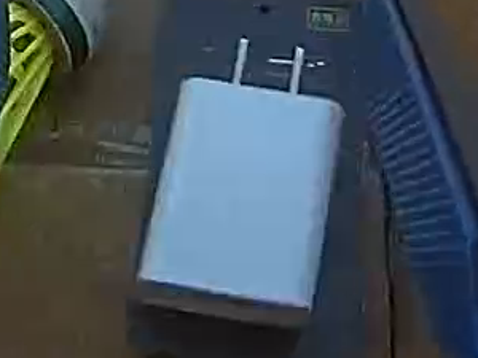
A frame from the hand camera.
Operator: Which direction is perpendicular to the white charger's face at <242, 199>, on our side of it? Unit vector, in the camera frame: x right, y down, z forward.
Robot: [0.06, -0.29, -0.95]
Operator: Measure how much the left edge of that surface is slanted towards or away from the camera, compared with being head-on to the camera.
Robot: 4° towards
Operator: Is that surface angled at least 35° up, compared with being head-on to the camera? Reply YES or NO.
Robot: NO
